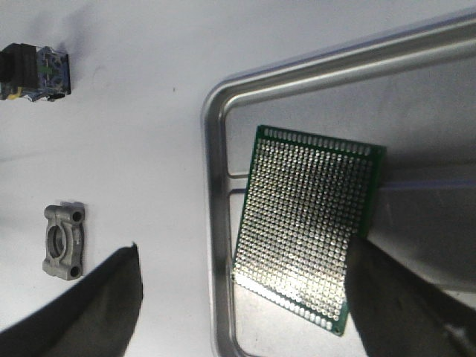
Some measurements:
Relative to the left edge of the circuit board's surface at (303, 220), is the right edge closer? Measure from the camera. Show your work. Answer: Normal (right, down, forward): [-0.63, 0.01, -0.77]
Result: Yes.
